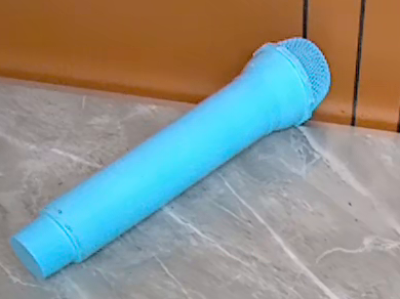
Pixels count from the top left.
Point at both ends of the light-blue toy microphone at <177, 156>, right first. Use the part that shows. <323, 55> and <24, 263>
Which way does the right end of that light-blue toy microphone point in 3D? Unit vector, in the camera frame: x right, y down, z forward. [0.72, -0.50, 0.48]
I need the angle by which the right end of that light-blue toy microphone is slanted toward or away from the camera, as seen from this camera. away by 29°
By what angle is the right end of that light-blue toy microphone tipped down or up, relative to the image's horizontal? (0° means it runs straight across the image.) up by 35°
